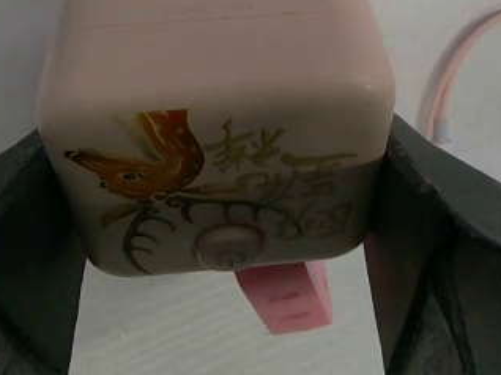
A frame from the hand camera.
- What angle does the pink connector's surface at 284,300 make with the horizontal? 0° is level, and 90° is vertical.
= 42°
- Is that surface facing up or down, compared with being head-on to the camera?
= Down
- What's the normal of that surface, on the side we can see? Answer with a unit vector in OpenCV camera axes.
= [0.06, 0.84, -0.53]
